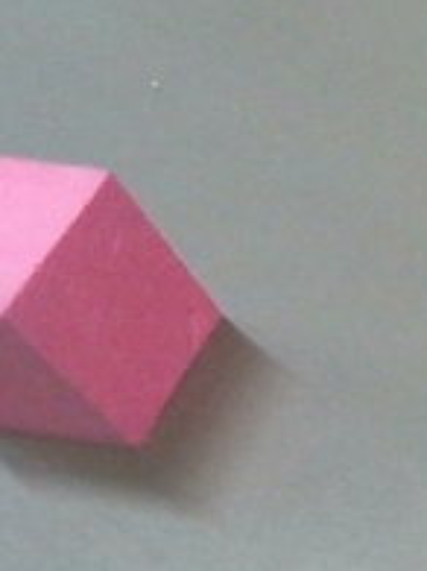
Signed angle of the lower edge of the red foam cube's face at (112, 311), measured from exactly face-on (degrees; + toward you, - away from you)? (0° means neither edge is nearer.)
-6
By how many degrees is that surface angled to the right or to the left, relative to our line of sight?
48 degrees to the right
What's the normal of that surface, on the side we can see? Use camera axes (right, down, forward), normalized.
x=0.78, y=0.07, z=-0.62
